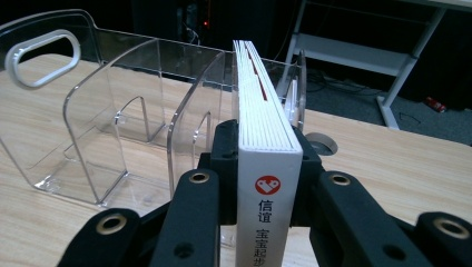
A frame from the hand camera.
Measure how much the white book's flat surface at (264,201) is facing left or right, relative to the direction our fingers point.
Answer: right by 2 degrees
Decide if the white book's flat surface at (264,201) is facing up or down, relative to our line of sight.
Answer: down
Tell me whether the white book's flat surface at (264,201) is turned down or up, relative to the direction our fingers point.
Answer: down
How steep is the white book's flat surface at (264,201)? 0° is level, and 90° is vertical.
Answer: 76 degrees
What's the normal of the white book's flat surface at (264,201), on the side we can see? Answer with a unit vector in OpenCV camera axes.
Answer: x=0.03, y=0.44, z=-0.90
